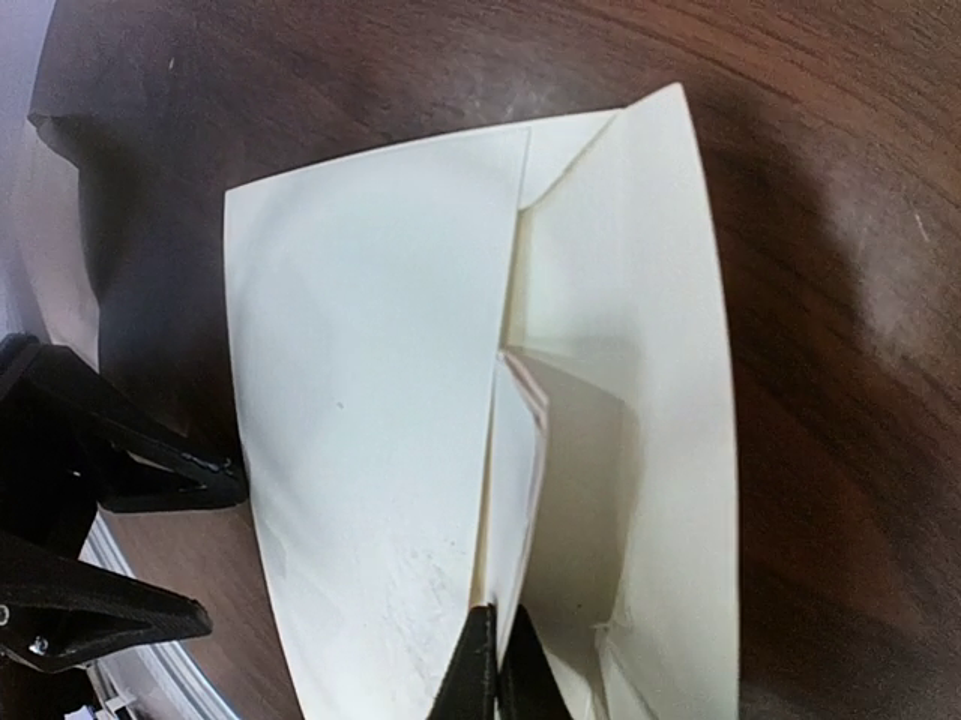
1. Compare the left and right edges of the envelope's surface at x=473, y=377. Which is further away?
Left.
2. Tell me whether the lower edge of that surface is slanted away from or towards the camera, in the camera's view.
Away.
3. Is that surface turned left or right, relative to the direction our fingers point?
Left.
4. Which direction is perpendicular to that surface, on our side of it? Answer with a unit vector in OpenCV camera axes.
(-0.52, 0.14, -0.84)
